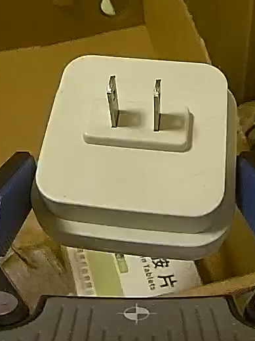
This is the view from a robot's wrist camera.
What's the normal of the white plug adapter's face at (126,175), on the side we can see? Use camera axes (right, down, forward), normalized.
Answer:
x=-0.09, y=-0.47, z=-0.88
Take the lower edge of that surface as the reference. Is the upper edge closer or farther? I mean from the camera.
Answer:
farther
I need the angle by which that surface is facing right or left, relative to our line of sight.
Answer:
6° left
